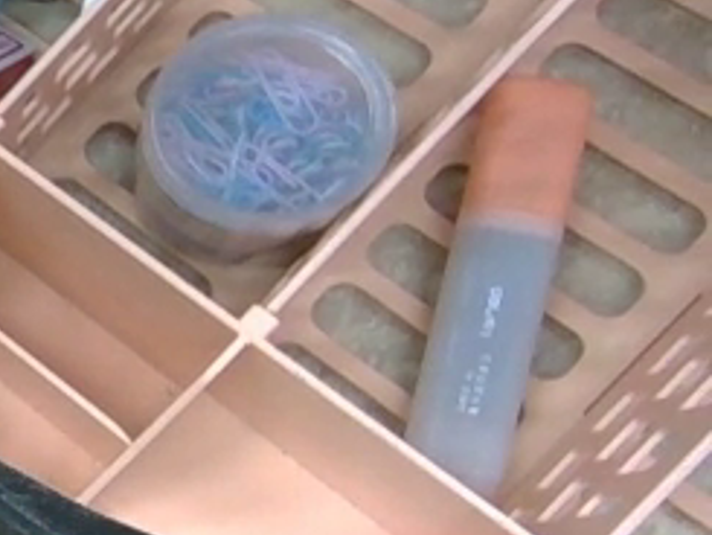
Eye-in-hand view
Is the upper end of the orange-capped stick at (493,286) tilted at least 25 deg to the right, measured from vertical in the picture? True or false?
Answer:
False
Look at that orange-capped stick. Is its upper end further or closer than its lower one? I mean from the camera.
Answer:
Further
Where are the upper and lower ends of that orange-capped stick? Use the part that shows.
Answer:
(543,77) and (445,487)
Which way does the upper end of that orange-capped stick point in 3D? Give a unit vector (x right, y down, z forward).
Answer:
x=0.19, y=-0.95, z=0.24
